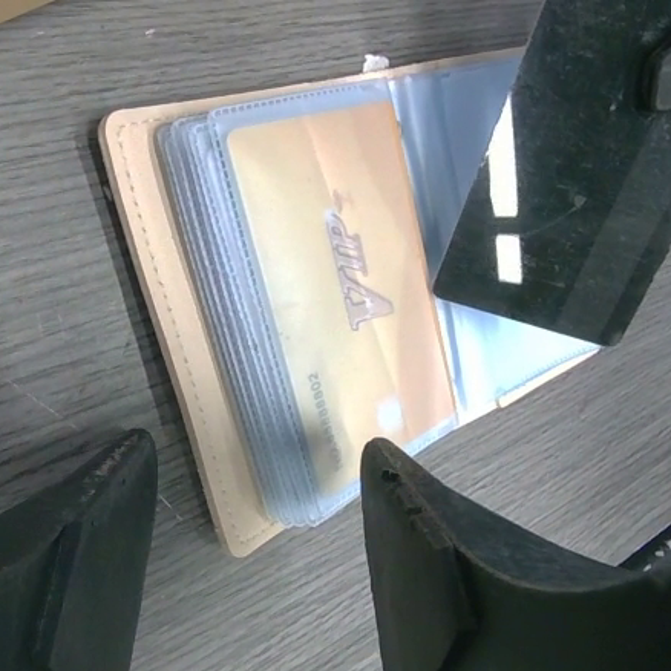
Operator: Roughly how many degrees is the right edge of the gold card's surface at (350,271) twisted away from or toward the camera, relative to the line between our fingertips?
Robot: 33 deg away
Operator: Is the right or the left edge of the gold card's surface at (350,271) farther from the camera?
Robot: Right
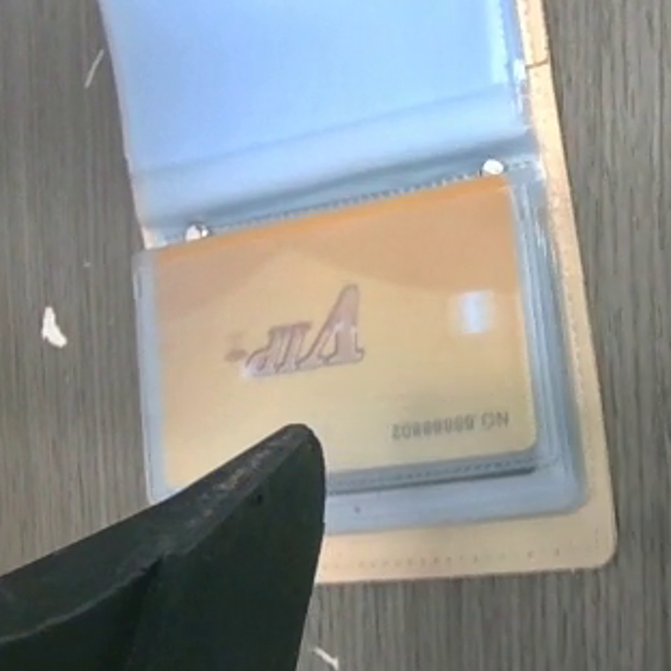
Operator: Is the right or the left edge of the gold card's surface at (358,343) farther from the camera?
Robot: Left
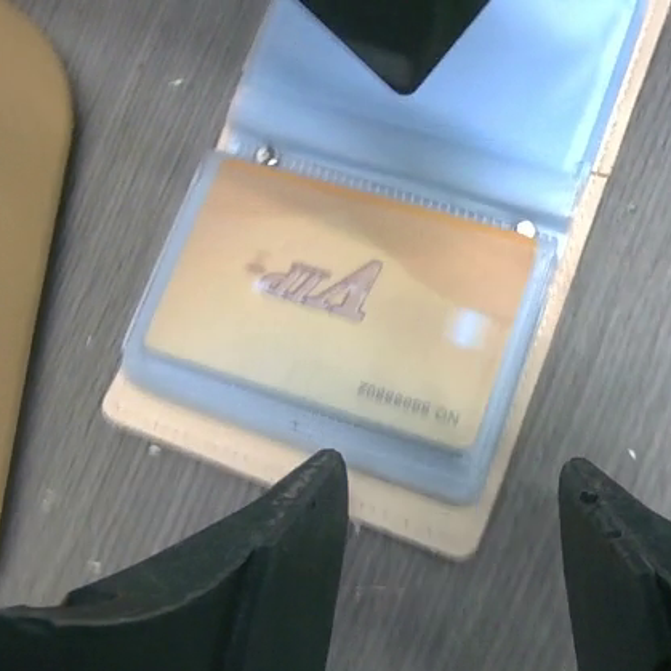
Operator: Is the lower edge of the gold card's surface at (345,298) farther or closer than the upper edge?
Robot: Closer
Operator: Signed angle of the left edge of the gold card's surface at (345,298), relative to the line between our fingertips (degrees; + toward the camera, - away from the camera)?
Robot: -7
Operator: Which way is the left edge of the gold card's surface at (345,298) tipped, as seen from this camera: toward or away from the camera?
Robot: Away
